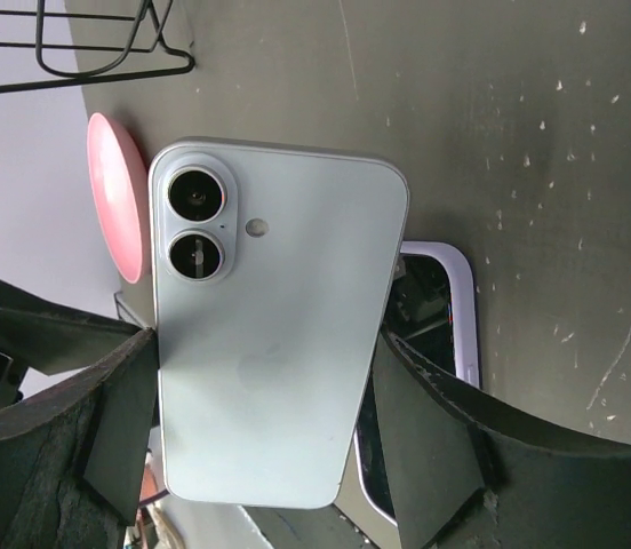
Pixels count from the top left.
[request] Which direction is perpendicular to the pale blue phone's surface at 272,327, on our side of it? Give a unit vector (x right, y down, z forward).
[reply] (0.06, 0.47, -0.88)
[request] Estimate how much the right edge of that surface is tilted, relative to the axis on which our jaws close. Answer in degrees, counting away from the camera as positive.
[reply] -1
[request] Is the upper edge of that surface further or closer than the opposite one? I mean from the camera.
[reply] closer
